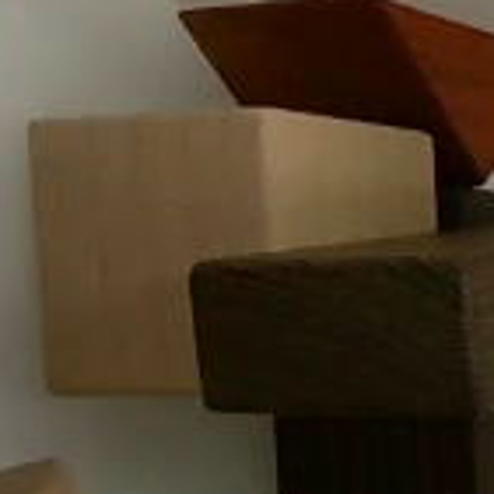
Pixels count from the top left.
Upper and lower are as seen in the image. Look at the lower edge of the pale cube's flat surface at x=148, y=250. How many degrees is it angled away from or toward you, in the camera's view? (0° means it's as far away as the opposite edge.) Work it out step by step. Normal (right, down, forward): x=-0.53, y=0.10, z=-0.84
Result: Away by 8 deg.
